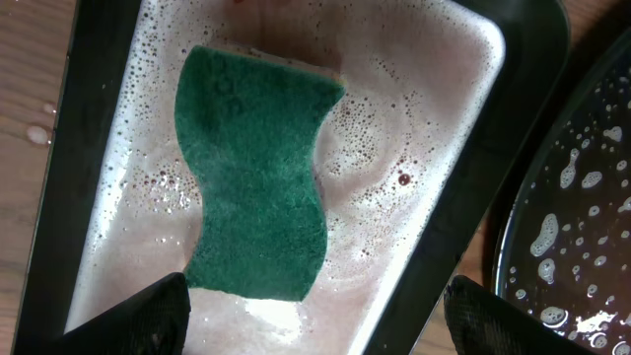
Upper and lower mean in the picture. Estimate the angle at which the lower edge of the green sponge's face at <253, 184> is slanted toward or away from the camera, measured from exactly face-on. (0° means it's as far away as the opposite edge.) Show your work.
Normal (right, down, forward): (0.07, 0.31, -0.95)
Result: 20° away from the camera
